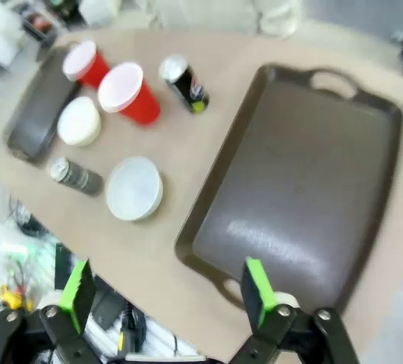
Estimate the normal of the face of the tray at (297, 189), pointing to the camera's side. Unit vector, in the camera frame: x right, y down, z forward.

x=-0.35, y=-0.30, z=-0.89

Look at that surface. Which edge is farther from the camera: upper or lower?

the upper edge

